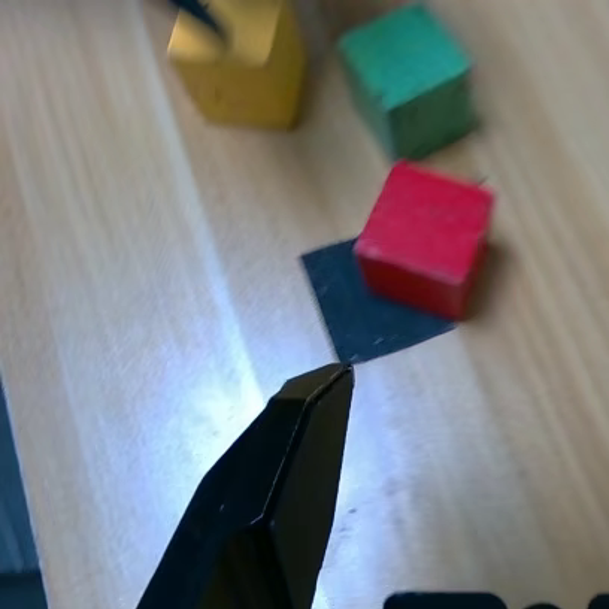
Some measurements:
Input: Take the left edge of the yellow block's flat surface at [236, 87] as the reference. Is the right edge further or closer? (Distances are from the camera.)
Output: closer
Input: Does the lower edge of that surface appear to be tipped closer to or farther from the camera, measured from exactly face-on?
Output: farther
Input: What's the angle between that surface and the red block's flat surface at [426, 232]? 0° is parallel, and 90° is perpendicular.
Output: 84°
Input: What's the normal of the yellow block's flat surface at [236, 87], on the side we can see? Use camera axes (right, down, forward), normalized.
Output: (-0.19, 0.89, -0.42)
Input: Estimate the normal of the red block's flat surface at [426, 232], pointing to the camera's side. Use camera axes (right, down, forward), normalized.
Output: (-0.23, -0.36, -0.90)
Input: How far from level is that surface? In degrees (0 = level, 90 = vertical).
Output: 1°
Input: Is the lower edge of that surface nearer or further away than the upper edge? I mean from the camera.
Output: nearer
